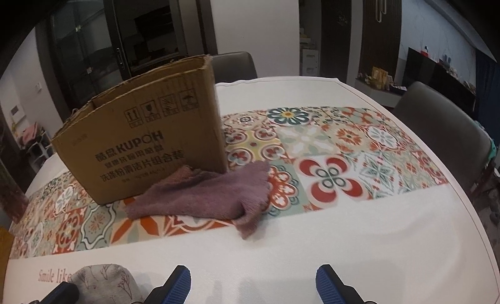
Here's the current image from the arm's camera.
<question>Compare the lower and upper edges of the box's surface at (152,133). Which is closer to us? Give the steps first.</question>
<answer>Normal (right, down, forward): x=0.16, y=0.60, z=-0.78
Result: upper</answer>
